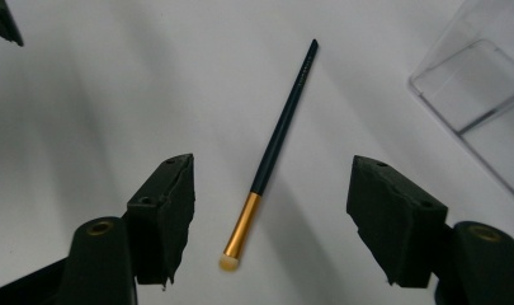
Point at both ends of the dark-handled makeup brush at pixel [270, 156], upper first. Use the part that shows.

[316, 40] and [225, 270]

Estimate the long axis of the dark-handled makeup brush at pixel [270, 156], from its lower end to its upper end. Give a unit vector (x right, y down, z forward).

[0.37, -0.89, 0.29]

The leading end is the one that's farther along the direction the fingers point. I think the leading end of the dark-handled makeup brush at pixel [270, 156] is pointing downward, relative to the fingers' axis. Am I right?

No.

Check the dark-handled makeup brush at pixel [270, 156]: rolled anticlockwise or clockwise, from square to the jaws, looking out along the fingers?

Clockwise.

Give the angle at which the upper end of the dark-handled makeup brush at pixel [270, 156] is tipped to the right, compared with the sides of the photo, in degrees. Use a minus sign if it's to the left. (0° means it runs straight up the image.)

22

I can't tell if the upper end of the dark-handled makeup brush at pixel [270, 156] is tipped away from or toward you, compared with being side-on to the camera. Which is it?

Away.

